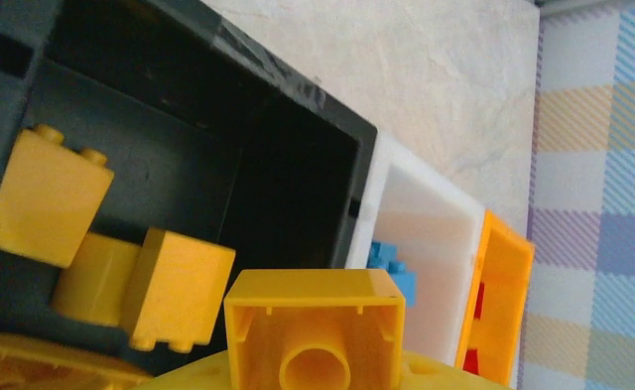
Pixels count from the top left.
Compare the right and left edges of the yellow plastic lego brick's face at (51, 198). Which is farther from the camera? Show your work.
Normal (right, down, forward): x=0.71, y=0.06, z=-0.70
Result: the right edge
